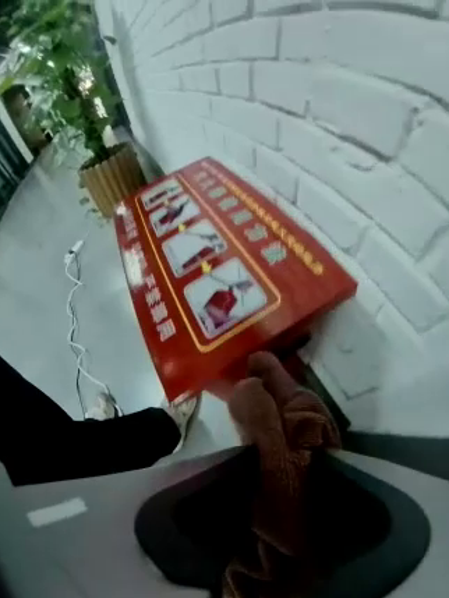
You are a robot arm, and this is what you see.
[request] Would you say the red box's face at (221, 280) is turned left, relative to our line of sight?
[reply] Yes.
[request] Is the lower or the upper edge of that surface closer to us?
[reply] The lower edge.
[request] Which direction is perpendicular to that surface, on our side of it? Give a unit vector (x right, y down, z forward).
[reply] (-0.30, -0.52, -0.80)
